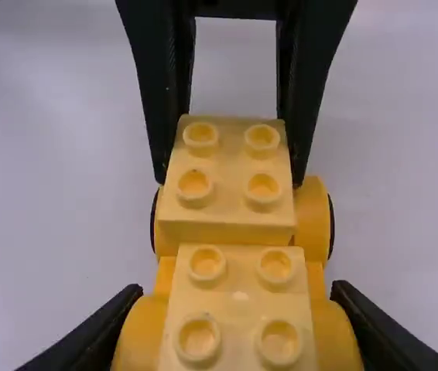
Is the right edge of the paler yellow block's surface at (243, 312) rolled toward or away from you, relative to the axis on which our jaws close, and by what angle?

0°.

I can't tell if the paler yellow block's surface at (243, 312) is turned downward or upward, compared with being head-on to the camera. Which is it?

Up.

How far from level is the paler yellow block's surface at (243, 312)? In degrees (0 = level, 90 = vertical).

1°.

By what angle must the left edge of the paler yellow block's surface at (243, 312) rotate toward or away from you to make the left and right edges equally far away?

0°.

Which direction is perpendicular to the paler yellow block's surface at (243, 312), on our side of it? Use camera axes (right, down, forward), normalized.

(-0.06, -0.66, -0.75)

